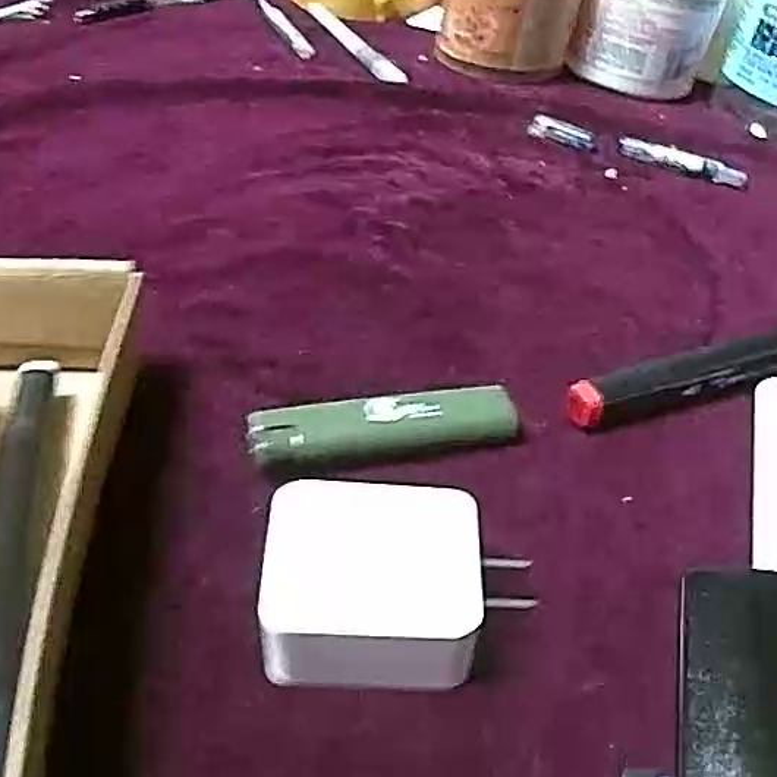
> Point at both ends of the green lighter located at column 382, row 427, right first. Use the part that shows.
column 518, row 411 and column 247, row 447
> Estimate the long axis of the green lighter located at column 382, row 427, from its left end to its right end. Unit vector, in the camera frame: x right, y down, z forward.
[0.96, -0.09, 0.26]
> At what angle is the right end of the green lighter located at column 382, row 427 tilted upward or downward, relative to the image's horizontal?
Up by 7 deg
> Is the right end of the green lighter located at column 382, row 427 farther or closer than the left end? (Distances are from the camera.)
Farther
